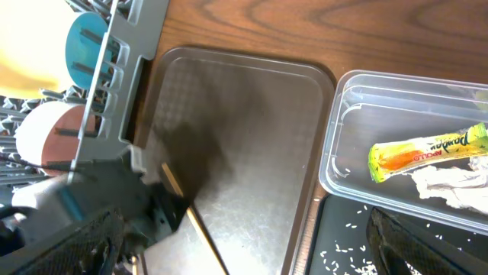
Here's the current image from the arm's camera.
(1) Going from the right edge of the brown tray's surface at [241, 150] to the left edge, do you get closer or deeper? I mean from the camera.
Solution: Deeper
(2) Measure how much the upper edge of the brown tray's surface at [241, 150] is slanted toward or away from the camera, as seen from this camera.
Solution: 3° away
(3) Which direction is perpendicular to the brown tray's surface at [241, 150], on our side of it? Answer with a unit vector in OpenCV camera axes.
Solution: x=-0.26, y=-0.09, z=-0.96
